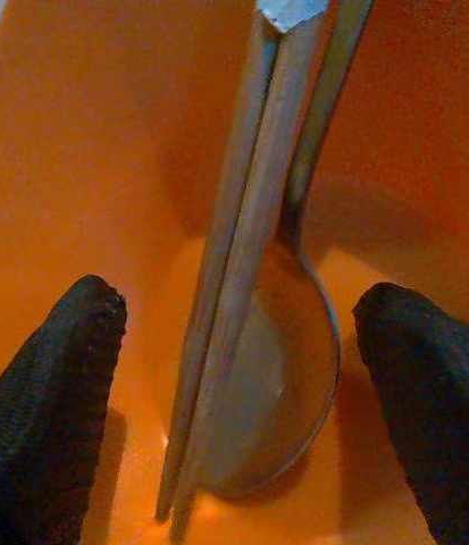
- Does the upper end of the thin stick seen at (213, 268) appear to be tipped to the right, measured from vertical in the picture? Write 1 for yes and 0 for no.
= 1
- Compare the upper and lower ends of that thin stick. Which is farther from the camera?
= The lower end.
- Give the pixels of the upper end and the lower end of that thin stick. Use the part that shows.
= (269, 14) and (159, 519)
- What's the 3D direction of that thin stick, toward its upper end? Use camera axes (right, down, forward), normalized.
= (0.21, -0.89, -0.41)
